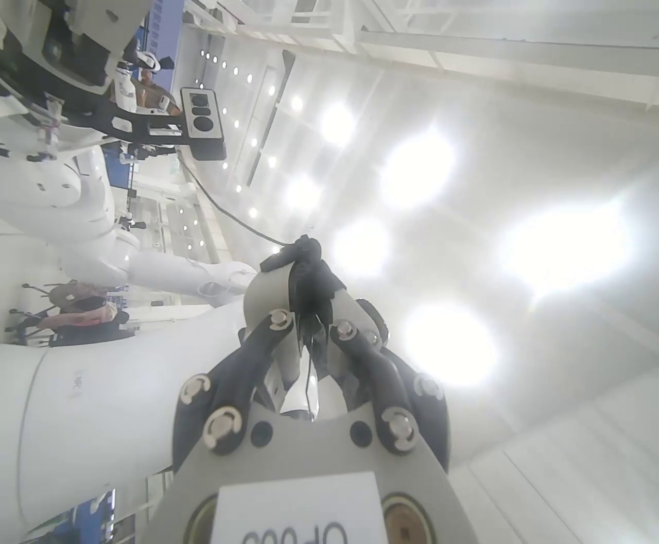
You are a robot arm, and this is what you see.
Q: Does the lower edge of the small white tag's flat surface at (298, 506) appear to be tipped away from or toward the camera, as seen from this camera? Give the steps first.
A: Normal (right, down, forward): x=0.10, y=-0.80, z=-0.59
Result: toward
